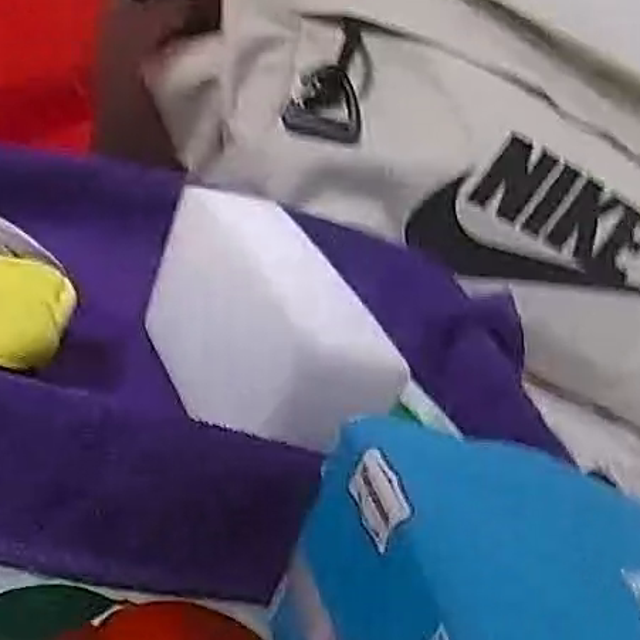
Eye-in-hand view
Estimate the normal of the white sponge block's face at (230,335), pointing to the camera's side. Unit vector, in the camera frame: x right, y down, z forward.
[-0.80, -0.17, -0.57]
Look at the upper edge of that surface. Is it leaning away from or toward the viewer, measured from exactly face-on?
Away from the viewer
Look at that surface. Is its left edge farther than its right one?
Yes
